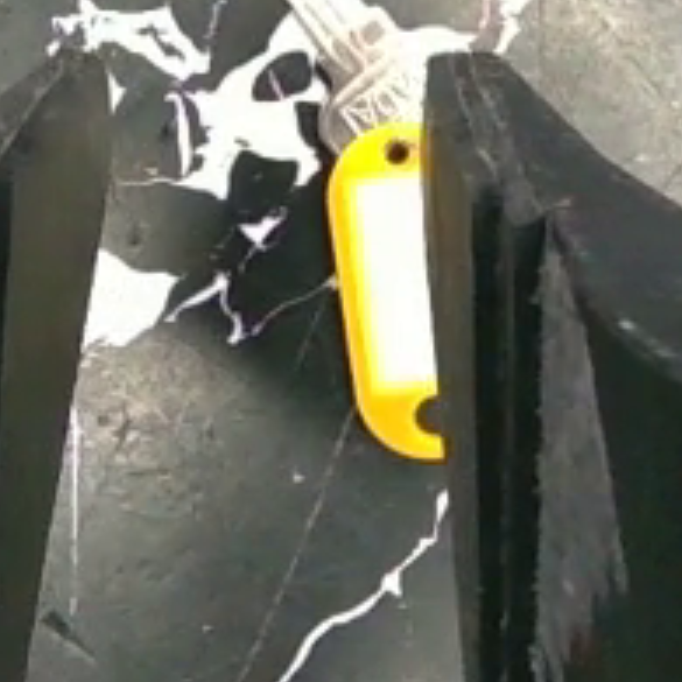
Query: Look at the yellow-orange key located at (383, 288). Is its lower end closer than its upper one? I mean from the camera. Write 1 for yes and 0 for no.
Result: 0
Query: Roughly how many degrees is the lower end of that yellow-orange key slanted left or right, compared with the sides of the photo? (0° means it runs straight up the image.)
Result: right by 4 deg
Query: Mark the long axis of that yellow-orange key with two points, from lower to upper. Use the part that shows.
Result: (396, 462) and (371, 125)
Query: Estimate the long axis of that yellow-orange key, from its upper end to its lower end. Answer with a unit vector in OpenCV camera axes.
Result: [0.08, 0.96, 0.27]
